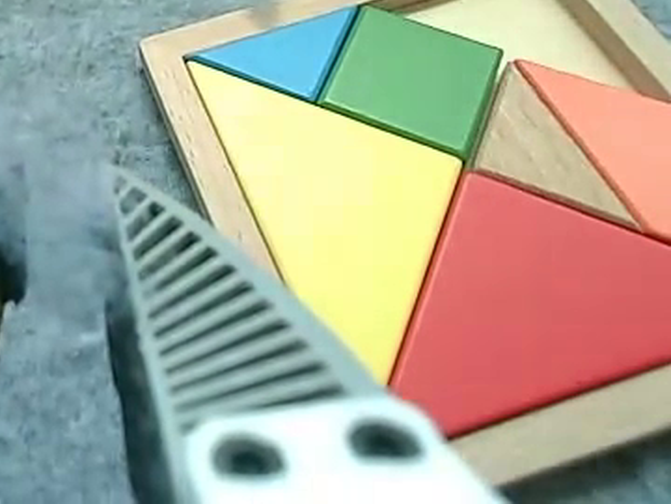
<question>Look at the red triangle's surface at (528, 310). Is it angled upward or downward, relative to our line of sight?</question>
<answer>up</answer>
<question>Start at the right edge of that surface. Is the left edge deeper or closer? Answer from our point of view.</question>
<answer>closer</answer>
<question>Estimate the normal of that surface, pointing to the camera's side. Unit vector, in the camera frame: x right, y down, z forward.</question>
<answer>(0.14, -0.41, -0.90)</answer>
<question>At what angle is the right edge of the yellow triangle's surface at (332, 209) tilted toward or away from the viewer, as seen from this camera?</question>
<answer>8° away</answer>
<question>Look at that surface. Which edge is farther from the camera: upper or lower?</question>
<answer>upper</answer>
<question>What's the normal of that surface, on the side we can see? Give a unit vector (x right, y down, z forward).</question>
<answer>(0.12, -0.42, -0.90)</answer>
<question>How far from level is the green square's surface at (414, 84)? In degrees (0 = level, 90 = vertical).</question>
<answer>0°</answer>
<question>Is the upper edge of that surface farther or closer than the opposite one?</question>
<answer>farther</answer>
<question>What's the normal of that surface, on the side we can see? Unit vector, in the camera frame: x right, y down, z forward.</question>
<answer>(0.13, -0.42, -0.90)</answer>
